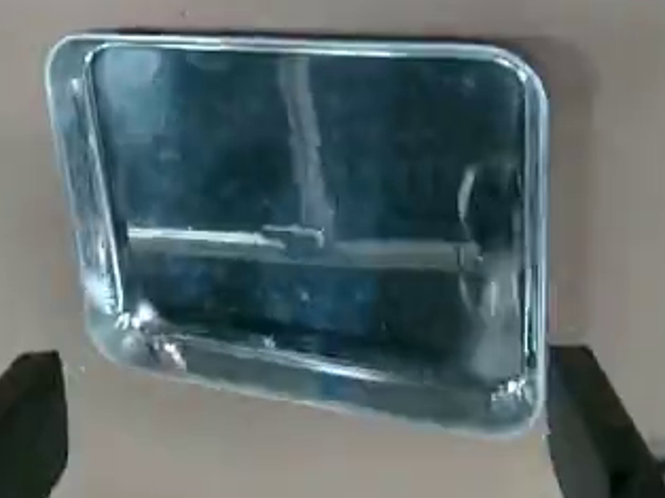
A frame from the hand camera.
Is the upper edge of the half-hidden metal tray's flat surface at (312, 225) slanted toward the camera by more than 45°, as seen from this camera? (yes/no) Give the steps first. Normal (right, down, forward): (-0.35, 0.47, -0.81)
Result: No.
